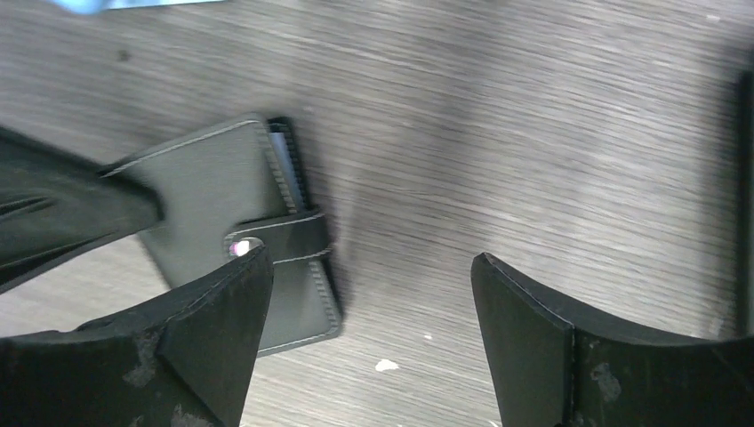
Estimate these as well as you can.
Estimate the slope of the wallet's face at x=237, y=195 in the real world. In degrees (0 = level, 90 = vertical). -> 10 degrees
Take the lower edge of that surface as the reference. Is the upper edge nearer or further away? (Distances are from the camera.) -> nearer
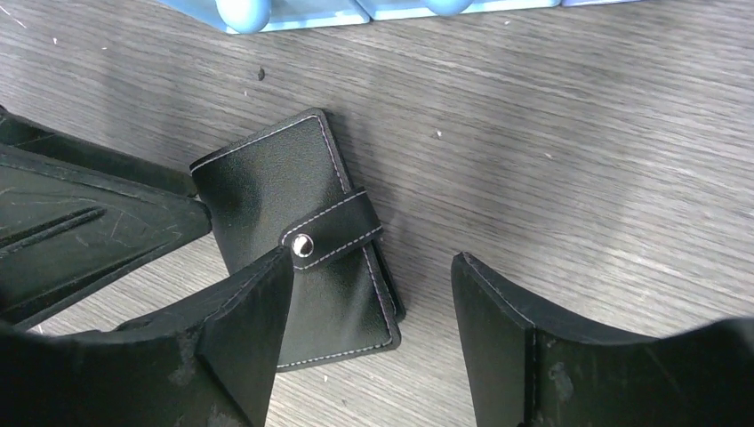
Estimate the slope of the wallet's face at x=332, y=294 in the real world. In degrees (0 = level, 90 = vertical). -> 3 degrees
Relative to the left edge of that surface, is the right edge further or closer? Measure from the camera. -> closer
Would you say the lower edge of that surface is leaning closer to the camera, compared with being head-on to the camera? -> no
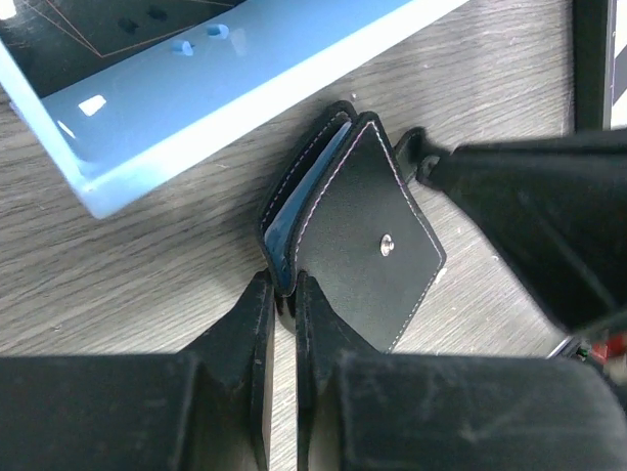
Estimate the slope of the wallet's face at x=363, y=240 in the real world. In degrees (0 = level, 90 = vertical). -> 4 degrees
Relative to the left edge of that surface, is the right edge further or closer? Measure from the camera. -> further
